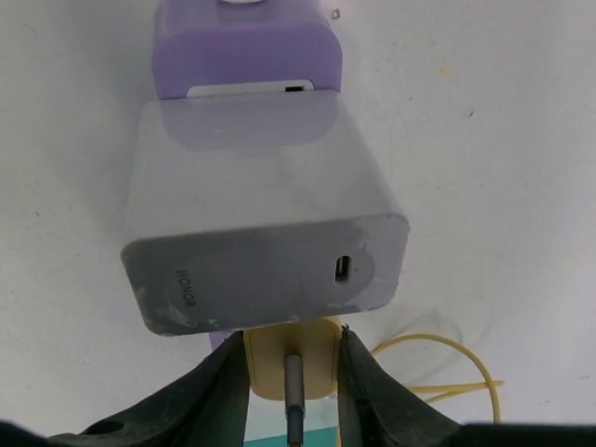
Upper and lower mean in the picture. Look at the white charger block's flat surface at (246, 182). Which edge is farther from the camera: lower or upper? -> upper
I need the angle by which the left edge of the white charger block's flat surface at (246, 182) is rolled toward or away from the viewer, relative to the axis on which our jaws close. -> 2° toward
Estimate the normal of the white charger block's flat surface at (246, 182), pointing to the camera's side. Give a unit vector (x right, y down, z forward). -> (0.01, -0.77, -0.63)
